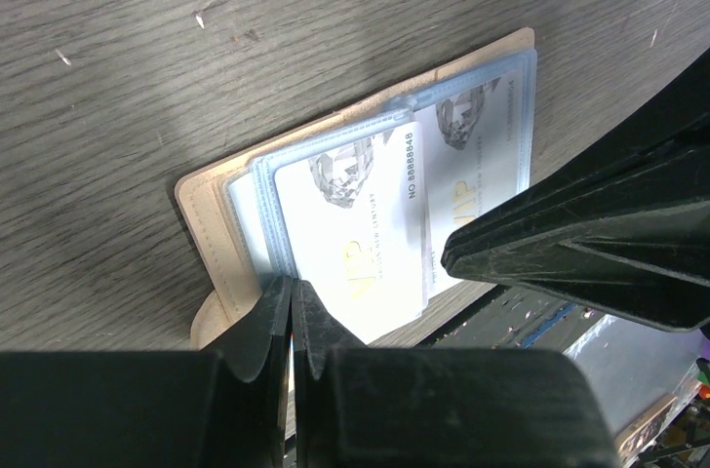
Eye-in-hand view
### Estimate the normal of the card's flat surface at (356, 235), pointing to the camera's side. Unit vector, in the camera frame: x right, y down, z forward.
[0.57, 0.37, -0.73]

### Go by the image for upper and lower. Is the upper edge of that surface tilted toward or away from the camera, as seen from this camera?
toward

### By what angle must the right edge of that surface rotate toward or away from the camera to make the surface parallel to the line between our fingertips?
turn it toward the camera by 27°

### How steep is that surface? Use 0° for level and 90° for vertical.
2°

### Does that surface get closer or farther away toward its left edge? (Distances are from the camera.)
closer

